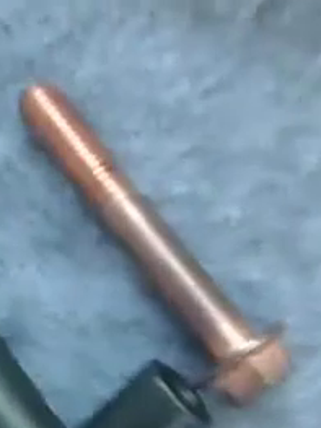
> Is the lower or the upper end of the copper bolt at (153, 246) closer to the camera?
The lower end
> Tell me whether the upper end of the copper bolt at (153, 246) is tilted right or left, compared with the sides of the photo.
Left
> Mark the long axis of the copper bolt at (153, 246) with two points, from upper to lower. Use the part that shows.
(29, 88) and (267, 391)
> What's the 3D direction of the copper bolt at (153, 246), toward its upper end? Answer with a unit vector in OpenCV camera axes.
(-0.60, -0.74, 0.29)
